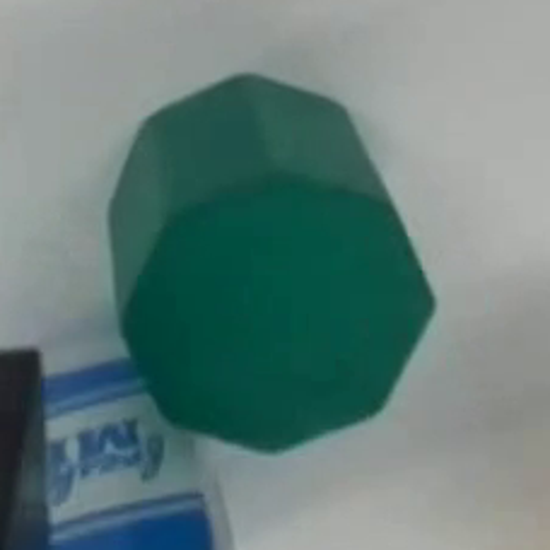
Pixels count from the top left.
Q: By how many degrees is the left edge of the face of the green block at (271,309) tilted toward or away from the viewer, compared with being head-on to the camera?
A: 4 degrees toward.
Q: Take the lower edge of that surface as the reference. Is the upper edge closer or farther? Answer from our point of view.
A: Closer.
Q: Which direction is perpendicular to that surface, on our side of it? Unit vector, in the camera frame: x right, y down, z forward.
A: x=0.07, y=0.43, z=-0.90
